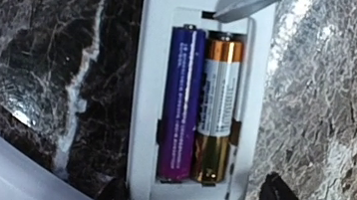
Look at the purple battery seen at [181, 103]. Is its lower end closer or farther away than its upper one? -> farther away
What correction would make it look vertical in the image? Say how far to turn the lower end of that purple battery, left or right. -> turn it 5 degrees right
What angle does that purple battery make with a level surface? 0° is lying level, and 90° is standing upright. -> 0 degrees
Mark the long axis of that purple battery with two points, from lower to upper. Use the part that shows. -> [174, 181] and [188, 25]
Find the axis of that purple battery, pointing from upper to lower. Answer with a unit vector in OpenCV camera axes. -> [-0.08, 0.96, 0.25]
